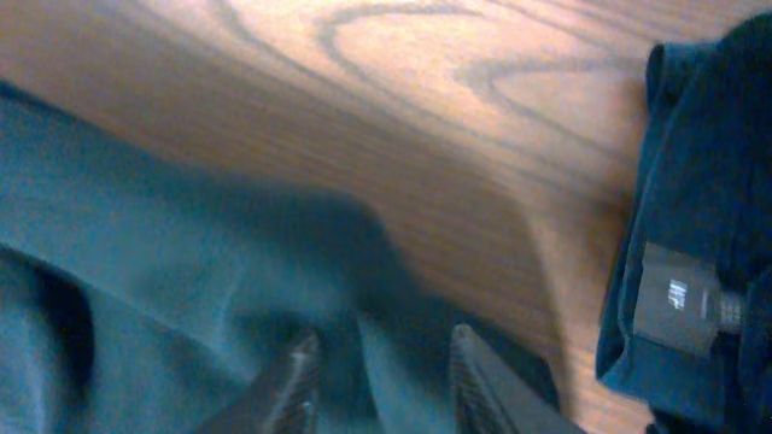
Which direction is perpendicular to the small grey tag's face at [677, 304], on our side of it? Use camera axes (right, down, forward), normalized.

x=-0.17, y=-0.27, z=-0.95

